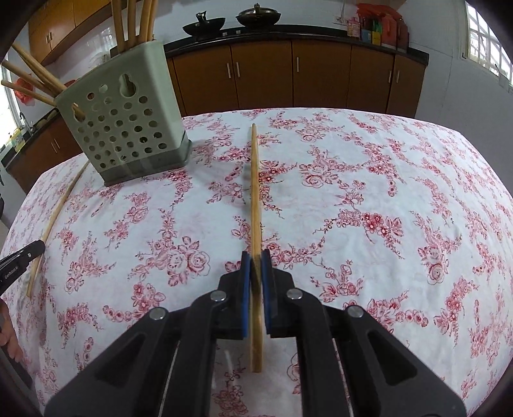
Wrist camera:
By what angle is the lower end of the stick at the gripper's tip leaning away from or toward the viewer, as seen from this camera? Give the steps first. Ends: lower (257,372); upper (254,123)
Axis, upper to lower (right, down, forward): (0.01, 0.78, -0.63)
Result: Toward the viewer by 43 degrees
